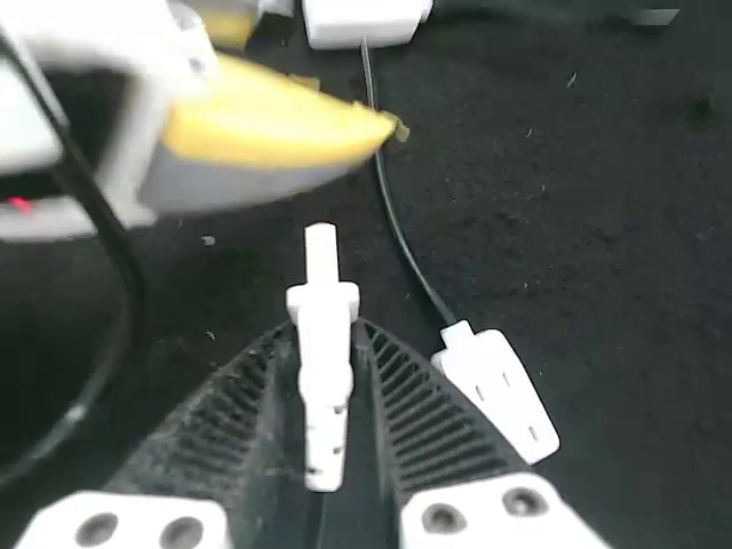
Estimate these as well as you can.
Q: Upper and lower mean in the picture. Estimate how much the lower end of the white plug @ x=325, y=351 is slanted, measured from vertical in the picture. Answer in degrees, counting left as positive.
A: -1
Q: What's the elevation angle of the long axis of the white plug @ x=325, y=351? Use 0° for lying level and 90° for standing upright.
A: 15 deg
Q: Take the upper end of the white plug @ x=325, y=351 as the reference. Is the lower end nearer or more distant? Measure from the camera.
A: nearer
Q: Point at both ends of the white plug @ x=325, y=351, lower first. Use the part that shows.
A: x=328, y=491 and x=321, y=223
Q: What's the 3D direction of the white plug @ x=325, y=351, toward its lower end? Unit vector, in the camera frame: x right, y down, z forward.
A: [0.06, 0.89, -0.45]
